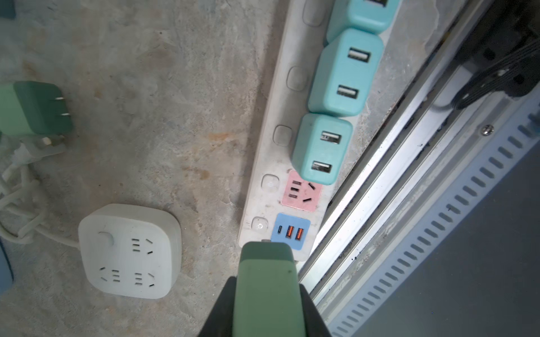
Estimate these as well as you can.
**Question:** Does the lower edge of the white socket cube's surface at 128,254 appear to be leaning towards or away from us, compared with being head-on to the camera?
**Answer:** Away

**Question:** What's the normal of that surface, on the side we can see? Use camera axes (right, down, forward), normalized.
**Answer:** [0.02, 0.26, -0.96]

